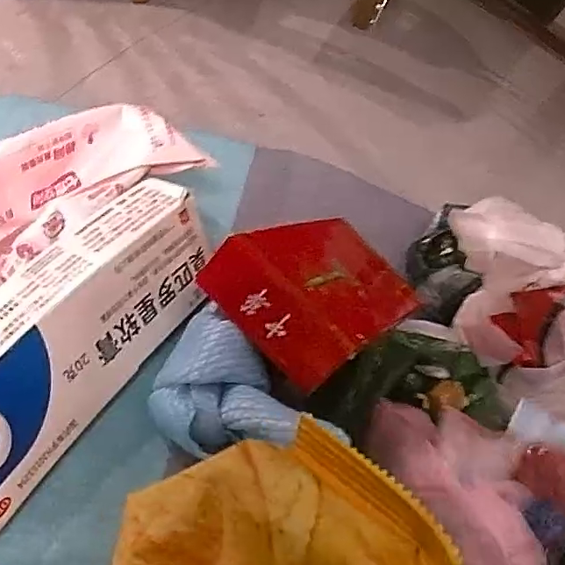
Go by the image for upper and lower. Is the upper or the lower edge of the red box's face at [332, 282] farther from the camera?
the upper edge

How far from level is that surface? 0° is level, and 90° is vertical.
18°

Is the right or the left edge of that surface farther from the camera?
the right edge

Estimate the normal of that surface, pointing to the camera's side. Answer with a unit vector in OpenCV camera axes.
x=0.50, y=-0.72, z=-0.48

